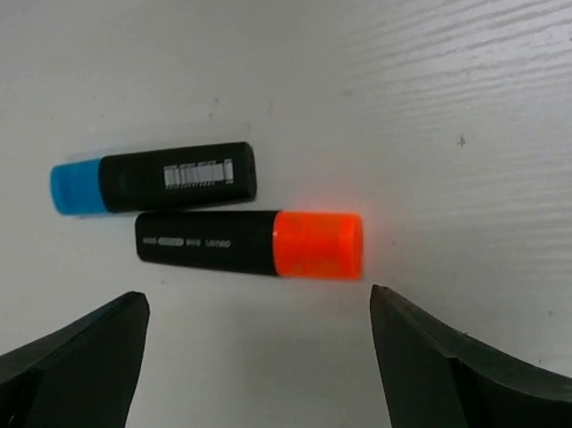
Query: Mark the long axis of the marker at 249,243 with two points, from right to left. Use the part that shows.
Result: 362,250 and 135,237
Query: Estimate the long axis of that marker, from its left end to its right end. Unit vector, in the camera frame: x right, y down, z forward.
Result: (0.92, 0.03, -0.39)
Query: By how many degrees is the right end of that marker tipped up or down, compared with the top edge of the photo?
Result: 3 degrees down
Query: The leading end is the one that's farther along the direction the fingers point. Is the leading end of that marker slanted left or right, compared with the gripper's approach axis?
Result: left
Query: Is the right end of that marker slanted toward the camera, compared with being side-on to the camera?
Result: yes
